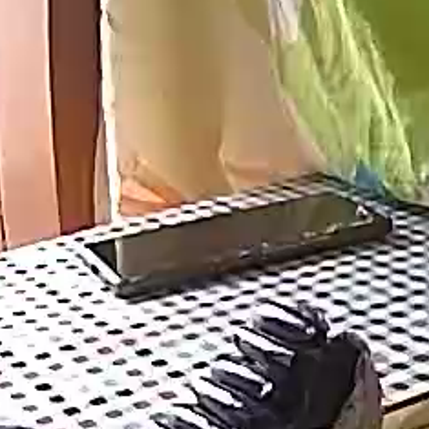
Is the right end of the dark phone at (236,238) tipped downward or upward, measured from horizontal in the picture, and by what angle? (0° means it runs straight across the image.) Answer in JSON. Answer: {"direction": "up", "degrees": 14}
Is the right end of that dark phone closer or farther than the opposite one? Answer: farther
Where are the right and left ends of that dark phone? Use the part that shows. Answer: (386,203) and (89,275)
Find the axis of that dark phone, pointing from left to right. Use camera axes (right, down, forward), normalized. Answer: [0.92, -0.19, 0.35]
